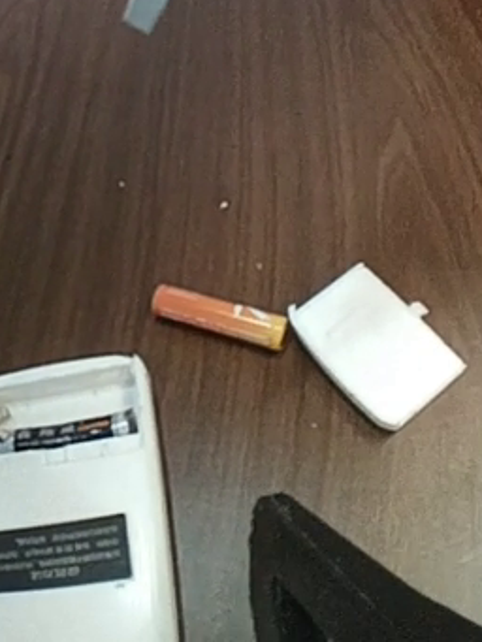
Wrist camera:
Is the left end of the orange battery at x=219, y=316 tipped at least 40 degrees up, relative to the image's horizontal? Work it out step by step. Ends: left x=153, y=297; right x=286, y=335
Result: no
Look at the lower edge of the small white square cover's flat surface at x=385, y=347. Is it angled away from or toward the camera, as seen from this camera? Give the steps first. Normal (right, down, forward): x=0.00, y=-0.55, z=-0.83
Result: toward
